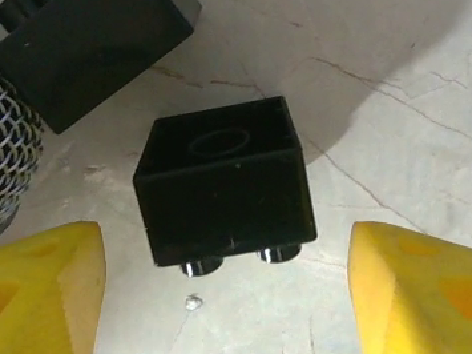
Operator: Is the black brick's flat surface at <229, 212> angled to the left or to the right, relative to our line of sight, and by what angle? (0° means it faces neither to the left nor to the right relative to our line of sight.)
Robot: right by 2 deg
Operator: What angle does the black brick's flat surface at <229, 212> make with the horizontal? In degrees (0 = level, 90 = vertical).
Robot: 3 deg
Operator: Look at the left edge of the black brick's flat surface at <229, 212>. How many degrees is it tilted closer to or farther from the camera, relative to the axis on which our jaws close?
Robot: closer by 1 deg
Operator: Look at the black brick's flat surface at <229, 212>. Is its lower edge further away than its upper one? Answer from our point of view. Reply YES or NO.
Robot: YES
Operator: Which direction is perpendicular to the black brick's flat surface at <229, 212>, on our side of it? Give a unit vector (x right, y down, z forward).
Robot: [0.04, 0.40, -0.92]
